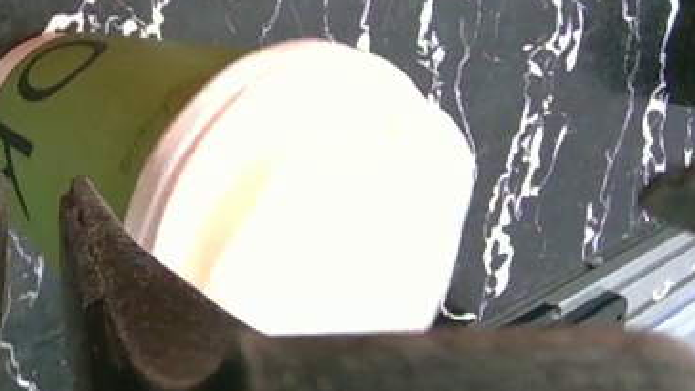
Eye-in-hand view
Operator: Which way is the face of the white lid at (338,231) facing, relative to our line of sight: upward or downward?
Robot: downward
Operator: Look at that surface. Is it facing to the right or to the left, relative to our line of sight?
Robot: to the right
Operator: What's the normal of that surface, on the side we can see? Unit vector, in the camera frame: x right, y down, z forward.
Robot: x=0.73, y=0.32, z=-0.61
